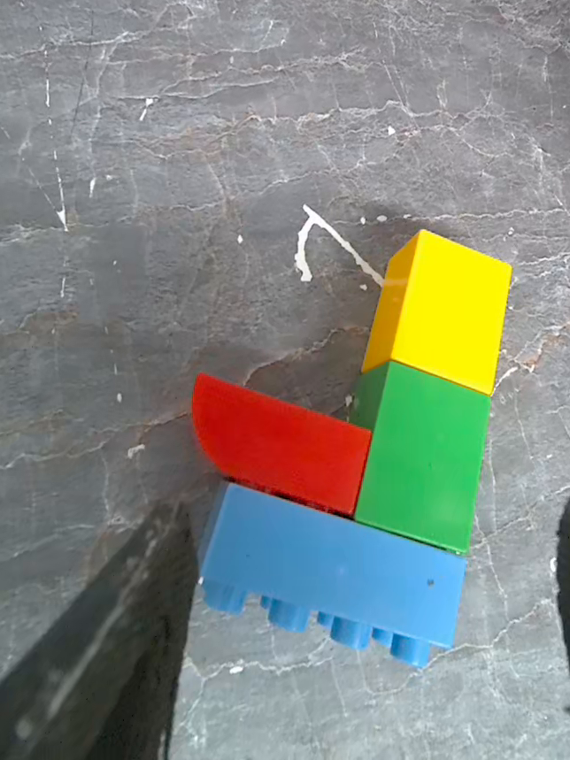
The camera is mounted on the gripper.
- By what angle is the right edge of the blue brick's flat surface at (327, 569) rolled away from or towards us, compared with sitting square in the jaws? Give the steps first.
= Normal (right, down, forward): x=0.15, y=-0.08, z=-0.99
Line between the fingertips: x=0.99, y=0.02, z=-0.15
Result: 17° away
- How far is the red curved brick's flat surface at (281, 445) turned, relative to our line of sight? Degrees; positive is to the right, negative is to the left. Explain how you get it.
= Normal (right, down, forward): x=0.15, y=-0.09, z=-0.98
Result: 9
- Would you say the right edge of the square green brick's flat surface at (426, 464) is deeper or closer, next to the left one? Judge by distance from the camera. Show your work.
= Normal (right, down, forward): x=0.15, y=-0.10, z=-0.98
Result: deeper
